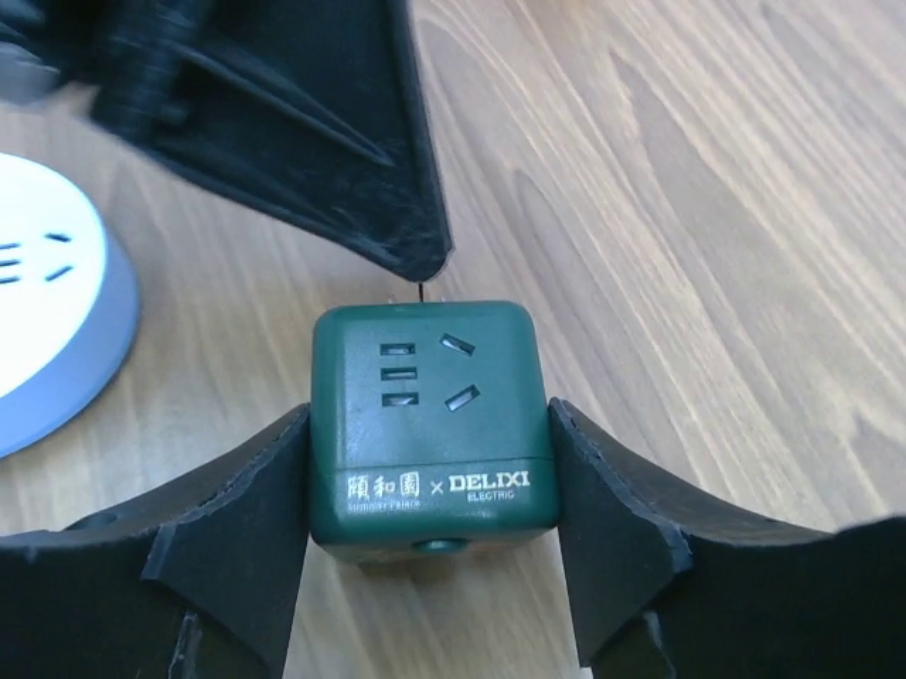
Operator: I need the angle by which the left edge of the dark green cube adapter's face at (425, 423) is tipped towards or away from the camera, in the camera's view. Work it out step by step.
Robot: Normal (right, down, forward): x=0.07, y=-0.44, z=-0.90
Result: 1° towards
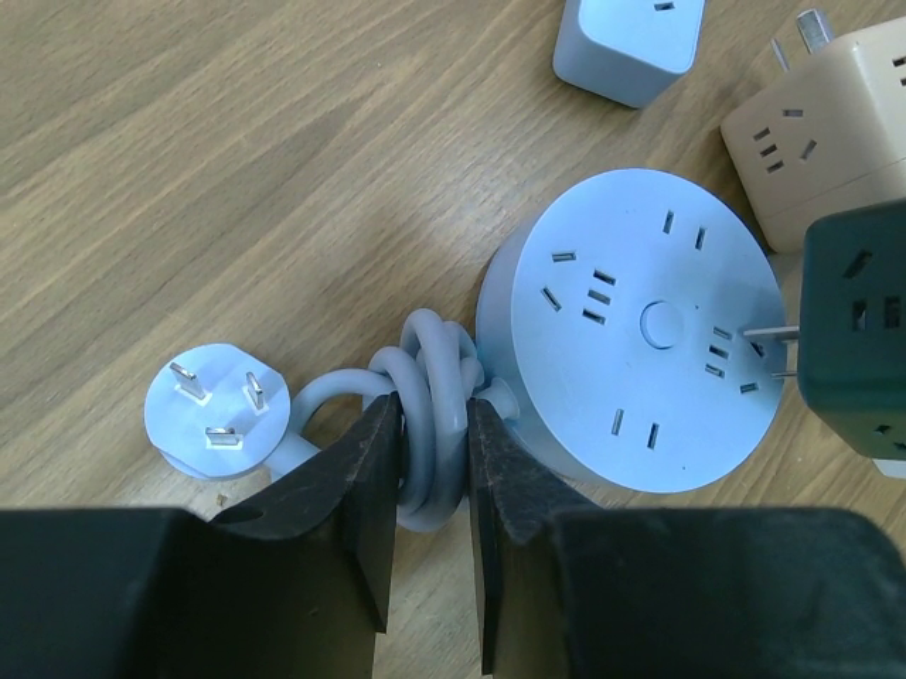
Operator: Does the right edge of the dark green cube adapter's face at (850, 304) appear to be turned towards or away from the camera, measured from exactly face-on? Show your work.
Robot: Normal (right, down, forward): x=-0.80, y=-0.32, z=-0.51
Result: towards
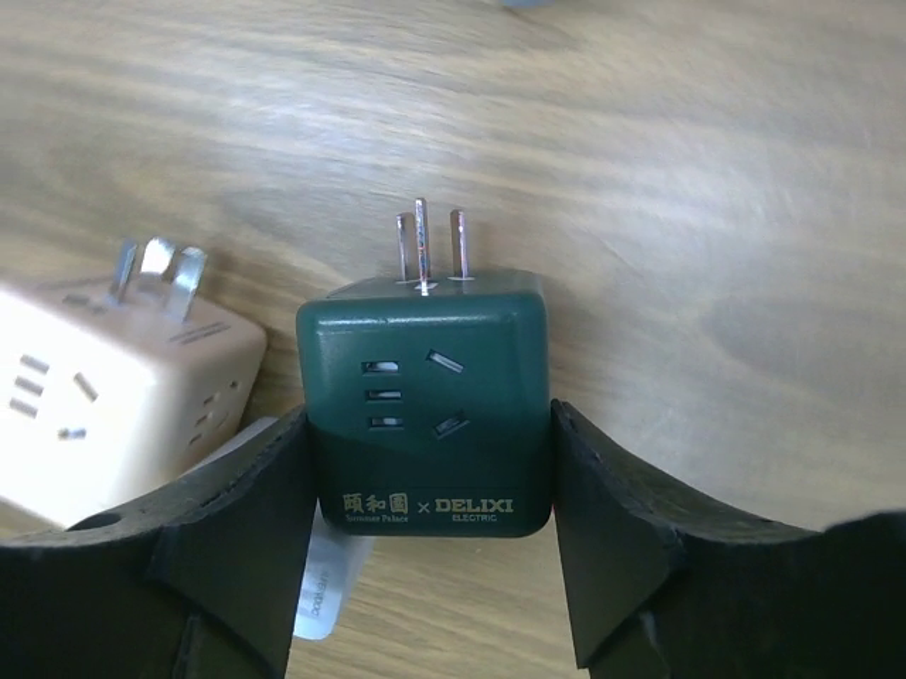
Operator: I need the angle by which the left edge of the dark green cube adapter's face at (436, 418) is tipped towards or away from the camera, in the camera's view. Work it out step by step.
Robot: Normal (right, down, forward): x=-0.10, y=0.17, z=-0.98
Result: 8° away
